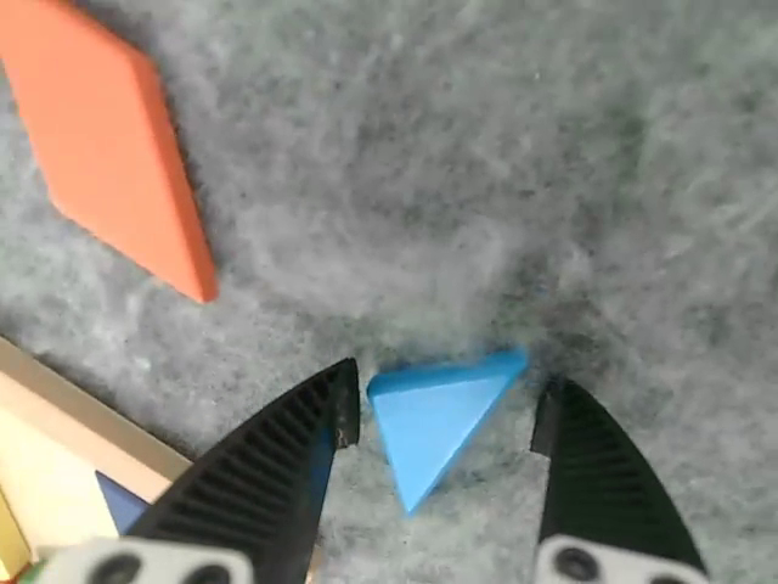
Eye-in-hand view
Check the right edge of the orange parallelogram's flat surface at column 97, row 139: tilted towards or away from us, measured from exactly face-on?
towards
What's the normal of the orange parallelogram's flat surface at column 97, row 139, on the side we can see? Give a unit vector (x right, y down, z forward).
[-0.16, 0.32, -0.93]
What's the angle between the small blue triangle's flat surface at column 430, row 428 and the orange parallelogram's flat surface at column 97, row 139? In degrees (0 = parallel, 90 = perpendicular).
1 degree
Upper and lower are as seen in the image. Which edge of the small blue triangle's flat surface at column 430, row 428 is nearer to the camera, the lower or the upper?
upper
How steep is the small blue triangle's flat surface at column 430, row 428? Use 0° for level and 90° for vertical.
1 degree
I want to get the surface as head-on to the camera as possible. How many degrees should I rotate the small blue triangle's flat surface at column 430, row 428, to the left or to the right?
turn it right by 6 degrees
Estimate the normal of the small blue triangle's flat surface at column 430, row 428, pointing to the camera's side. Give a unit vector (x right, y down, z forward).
[-0.16, 0.30, -0.94]
